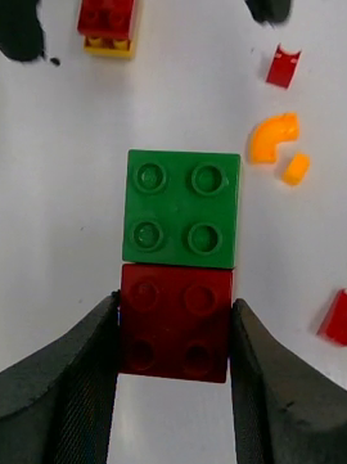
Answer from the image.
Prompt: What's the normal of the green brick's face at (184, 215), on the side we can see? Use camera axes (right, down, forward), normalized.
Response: (-0.18, -0.02, -0.98)

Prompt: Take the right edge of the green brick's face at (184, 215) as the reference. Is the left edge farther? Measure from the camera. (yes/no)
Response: yes

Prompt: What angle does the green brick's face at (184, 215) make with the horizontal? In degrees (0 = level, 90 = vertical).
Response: 17 deg

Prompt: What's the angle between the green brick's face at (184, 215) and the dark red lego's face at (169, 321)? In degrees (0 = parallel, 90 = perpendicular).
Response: 3 deg

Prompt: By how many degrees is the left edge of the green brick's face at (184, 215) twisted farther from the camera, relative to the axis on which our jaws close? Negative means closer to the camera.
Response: 8

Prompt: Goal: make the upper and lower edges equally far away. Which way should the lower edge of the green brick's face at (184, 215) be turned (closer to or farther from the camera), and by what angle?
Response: turn it 3 deg farther from the camera

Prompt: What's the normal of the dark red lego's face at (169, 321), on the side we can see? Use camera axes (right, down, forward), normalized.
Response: (-0.16, 0.03, -0.99)

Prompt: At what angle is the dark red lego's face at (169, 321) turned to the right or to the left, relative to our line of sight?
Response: 10 deg to the left

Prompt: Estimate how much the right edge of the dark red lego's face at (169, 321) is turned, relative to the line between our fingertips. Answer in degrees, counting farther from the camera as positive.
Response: -6

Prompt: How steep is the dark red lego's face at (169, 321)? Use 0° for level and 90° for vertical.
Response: 19 deg

